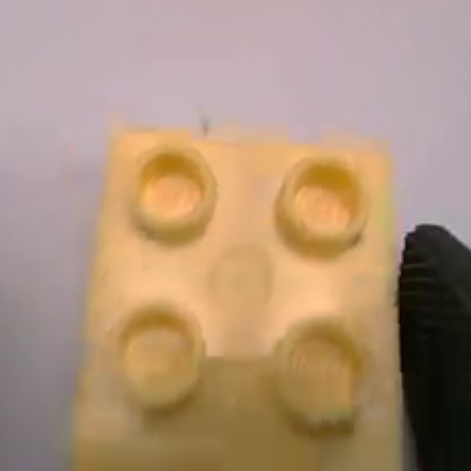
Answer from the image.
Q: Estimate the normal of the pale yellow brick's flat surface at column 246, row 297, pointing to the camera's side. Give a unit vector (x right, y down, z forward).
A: x=0.04, y=-0.17, z=-0.98
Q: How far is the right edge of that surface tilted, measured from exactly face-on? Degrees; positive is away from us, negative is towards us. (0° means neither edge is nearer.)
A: 3
